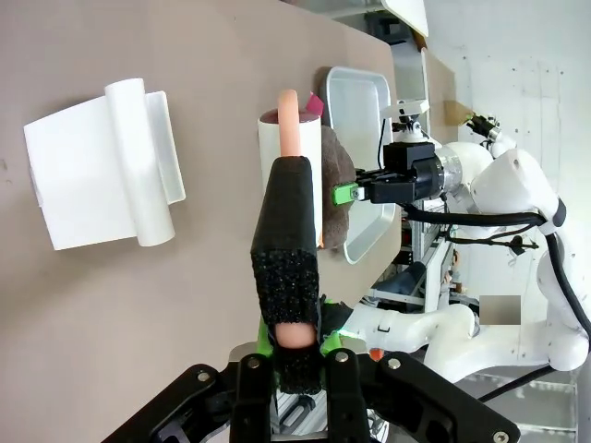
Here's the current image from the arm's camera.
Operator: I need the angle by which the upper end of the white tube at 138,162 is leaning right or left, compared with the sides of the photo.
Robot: left by 12 deg
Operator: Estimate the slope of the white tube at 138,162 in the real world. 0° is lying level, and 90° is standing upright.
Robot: 1 deg
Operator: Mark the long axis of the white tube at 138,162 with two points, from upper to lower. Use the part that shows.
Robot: 124,80 and 158,243
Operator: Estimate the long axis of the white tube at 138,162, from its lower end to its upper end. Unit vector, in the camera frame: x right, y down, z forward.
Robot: [-0.12, -0.94, -0.33]
